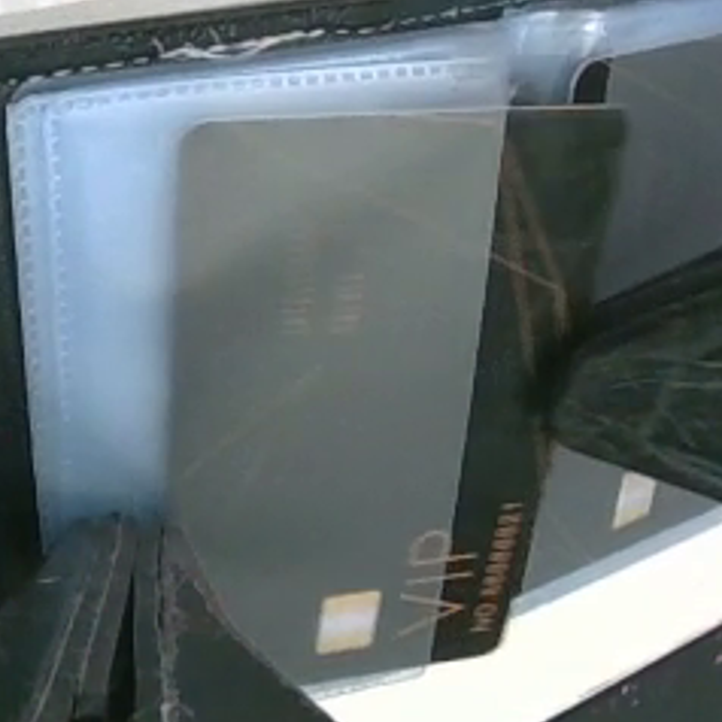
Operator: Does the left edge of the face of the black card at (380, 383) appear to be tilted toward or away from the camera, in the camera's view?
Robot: Toward the camera.
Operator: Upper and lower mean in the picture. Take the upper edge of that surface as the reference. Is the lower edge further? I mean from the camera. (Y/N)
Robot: Y
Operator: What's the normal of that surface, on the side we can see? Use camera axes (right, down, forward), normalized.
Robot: [0.46, 0.43, -0.78]
